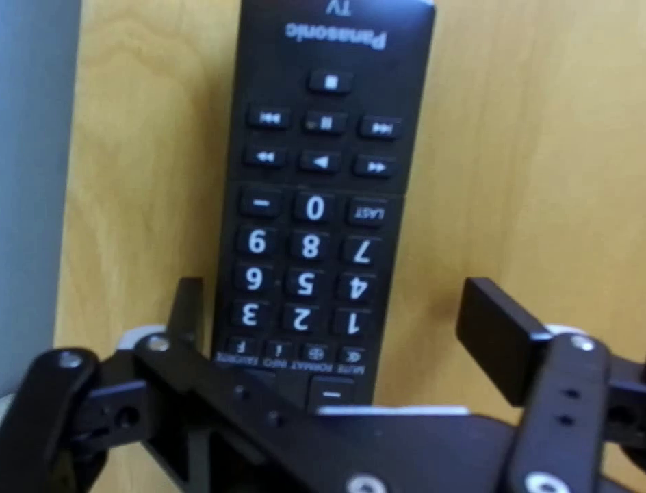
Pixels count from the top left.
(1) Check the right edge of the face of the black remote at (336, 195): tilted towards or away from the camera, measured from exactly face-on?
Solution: away
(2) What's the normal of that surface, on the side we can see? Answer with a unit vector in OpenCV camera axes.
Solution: (0.16, 0.21, -0.97)
